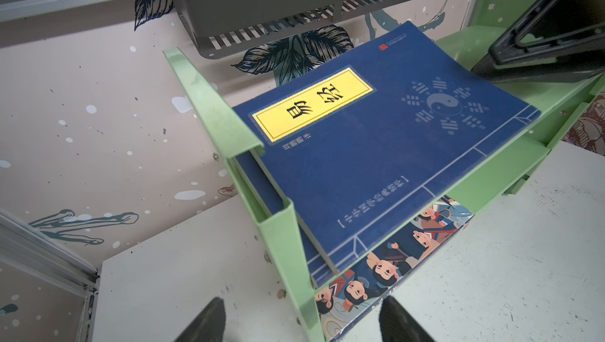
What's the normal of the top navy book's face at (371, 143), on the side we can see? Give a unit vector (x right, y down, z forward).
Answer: [-0.05, -0.58, -0.81]
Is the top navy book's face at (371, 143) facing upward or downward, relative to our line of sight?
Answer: Up.
